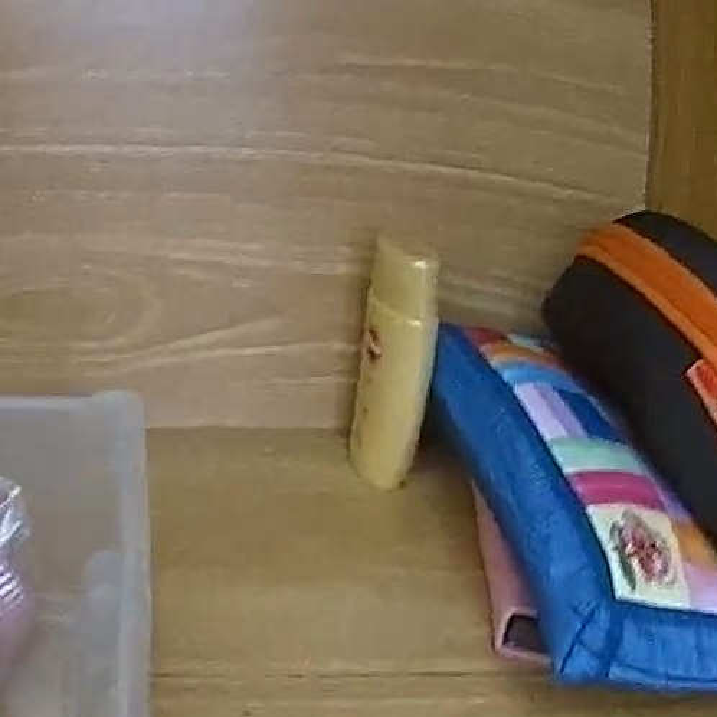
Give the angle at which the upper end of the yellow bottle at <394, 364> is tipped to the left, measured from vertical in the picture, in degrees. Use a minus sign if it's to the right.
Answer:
-7
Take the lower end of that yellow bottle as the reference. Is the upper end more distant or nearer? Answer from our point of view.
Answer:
nearer
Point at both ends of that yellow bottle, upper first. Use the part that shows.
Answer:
<405, 239> and <375, 488>
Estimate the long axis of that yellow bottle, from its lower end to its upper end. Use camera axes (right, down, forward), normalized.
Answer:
(0.13, -0.91, -0.39)
